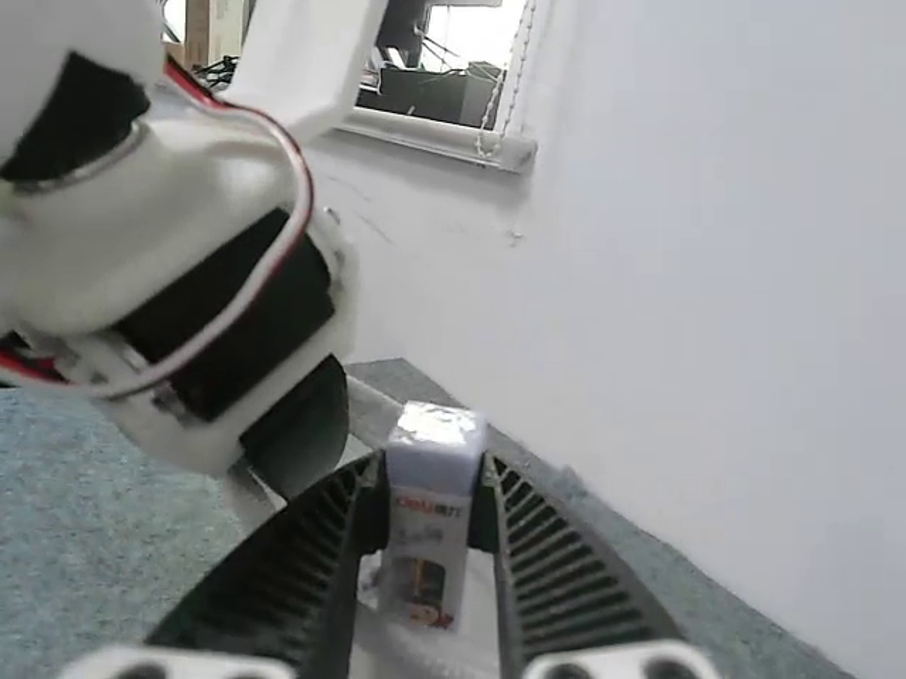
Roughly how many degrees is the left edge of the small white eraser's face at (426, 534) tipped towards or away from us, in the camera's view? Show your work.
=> Normal (right, down, forward): x=-0.07, y=0.32, z=-0.95
Result: Away by 7 deg.
